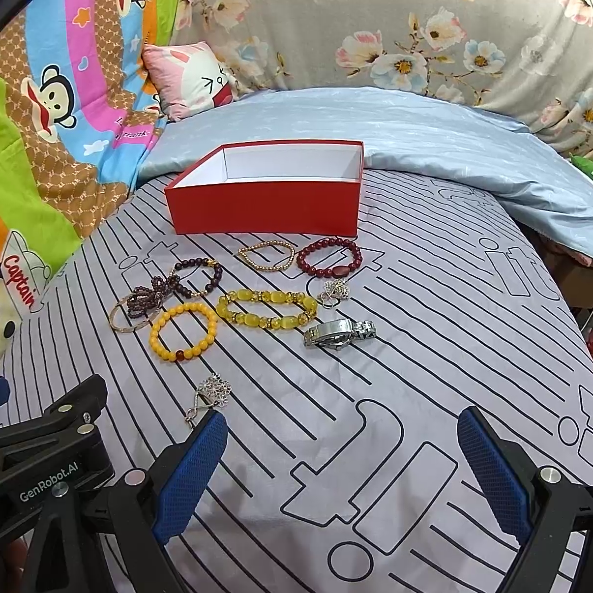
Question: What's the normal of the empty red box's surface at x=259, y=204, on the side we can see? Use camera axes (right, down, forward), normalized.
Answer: [-0.16, 0.69, -0.70]

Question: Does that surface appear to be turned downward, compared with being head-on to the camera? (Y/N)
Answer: Y

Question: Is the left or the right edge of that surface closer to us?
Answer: the right edge

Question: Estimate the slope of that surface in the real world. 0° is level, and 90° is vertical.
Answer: 90°

